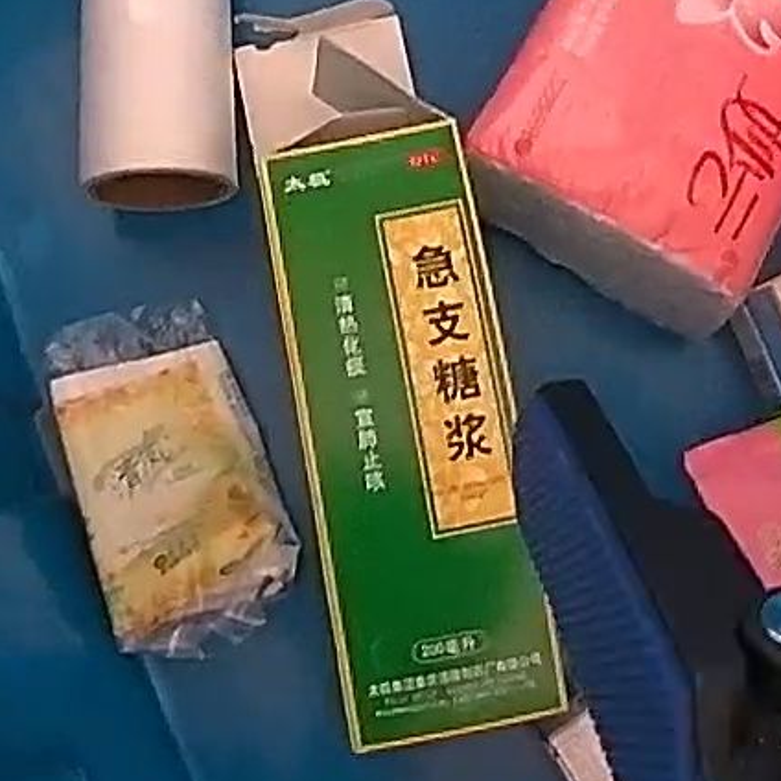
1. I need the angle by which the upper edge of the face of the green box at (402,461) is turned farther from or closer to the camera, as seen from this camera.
Farther from the camera by 1 deg
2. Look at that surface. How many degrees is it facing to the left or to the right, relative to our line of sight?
0 deg
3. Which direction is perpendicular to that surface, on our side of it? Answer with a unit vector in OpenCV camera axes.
x=-0.01, y=-0.08, z=-1.00
